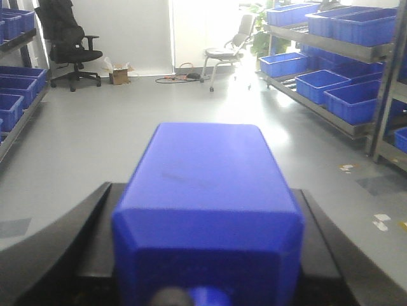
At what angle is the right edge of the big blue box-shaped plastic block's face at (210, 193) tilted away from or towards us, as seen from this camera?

3° away from us

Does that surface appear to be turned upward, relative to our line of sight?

yes

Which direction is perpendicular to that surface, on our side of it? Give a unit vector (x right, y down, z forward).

(0.02, -0.87, -0.49)

